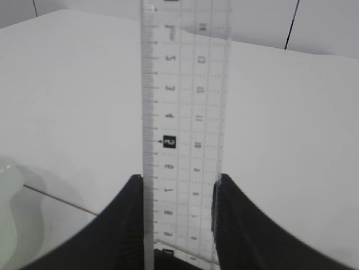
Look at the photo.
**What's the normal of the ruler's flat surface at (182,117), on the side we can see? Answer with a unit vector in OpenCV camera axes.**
x=-0.07, y=0.29, z=-0.95

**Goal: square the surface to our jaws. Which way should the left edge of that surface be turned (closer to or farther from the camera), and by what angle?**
turn it 6 deg closer to the camera

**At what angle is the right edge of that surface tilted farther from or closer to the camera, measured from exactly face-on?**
4 deg closer to the camera

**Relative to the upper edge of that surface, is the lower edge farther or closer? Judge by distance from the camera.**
farther

